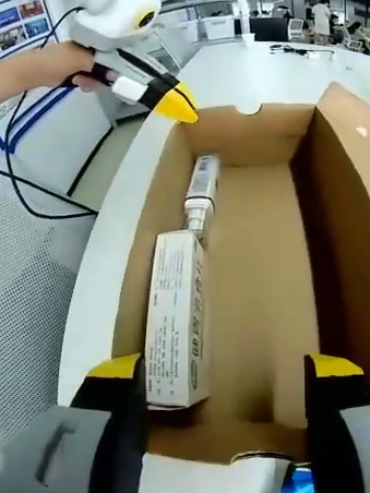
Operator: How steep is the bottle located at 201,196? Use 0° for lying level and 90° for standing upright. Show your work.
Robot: Ends: upper 211,154; lower 193,239
Axis, lower to upper (right, down, forward): [0.18, -0.89, 0.42]
Up: [-0.27, -0.53, -0.81]
Result: 5°.
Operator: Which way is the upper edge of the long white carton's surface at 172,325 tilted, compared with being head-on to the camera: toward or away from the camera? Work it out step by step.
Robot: Normal (right, down, forward): [-0.25, -0.52, -0.82]
Result: Away from the camera.
